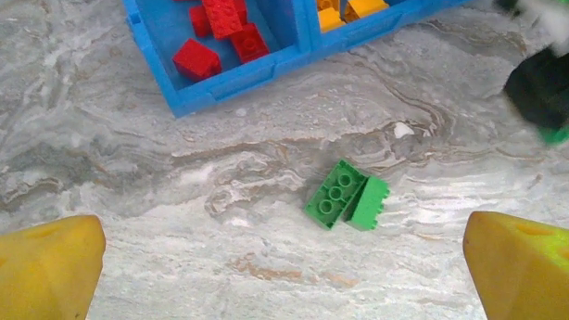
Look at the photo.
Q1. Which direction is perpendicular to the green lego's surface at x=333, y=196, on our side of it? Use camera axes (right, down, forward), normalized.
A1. [-0.01, -0.22, -0.98]

